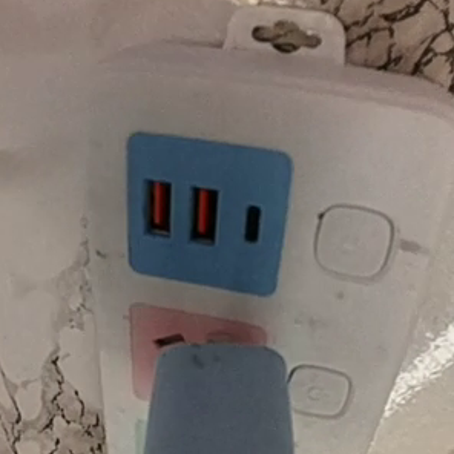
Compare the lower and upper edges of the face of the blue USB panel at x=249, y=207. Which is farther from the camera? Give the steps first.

Normal (right, down, forward): (-0.22, 0.45, -0.87)
Result: The lower edge

